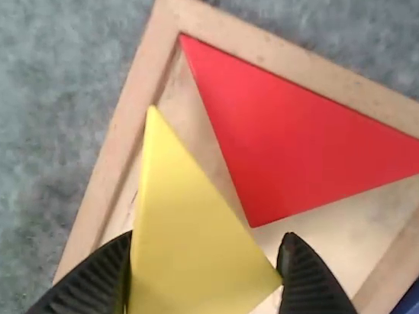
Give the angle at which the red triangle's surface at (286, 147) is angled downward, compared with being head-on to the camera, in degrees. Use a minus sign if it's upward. 13
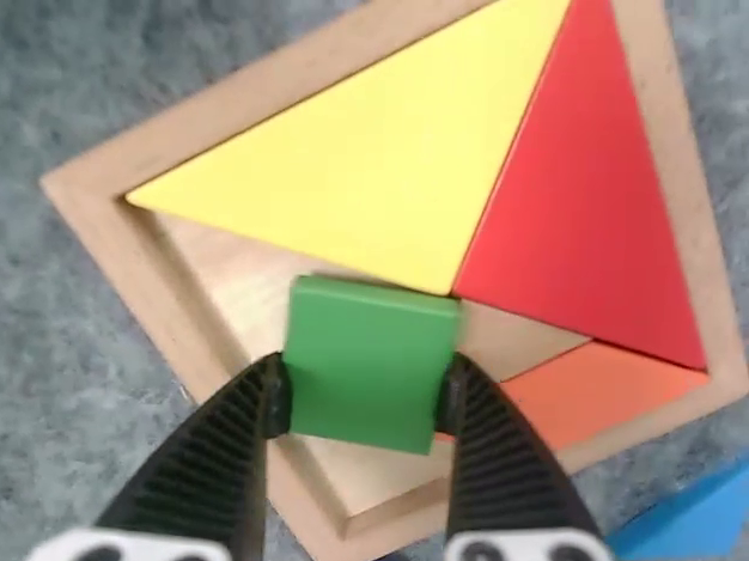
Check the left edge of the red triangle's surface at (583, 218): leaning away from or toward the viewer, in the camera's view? Toward the viewer
